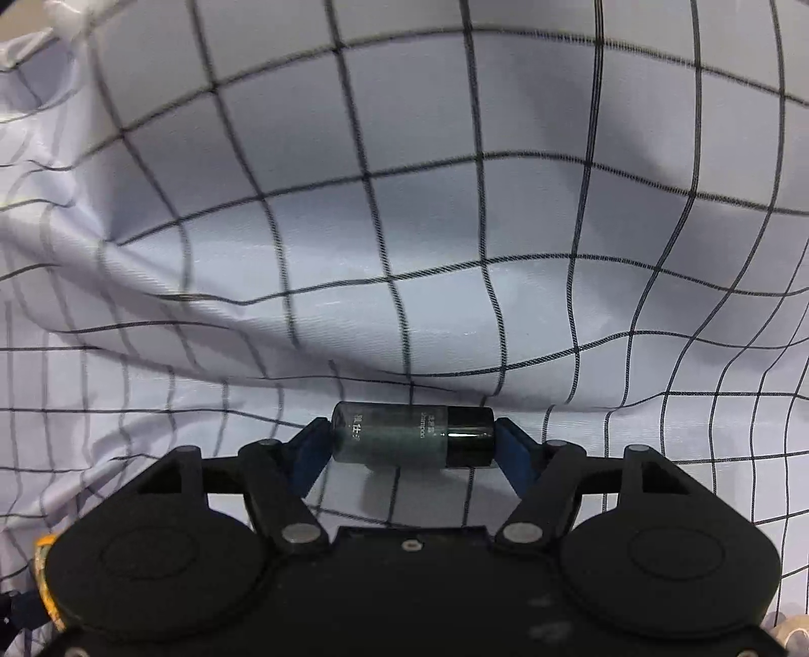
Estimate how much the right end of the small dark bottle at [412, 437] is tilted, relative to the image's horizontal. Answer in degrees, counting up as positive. -2
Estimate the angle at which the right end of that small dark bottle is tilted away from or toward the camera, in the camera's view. 4 deg toward the camera.
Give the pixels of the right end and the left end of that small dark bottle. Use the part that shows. [494, 438] and [330, 433]
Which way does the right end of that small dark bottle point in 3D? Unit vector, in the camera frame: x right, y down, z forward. x=0.99, y=0.01, z=-0.10
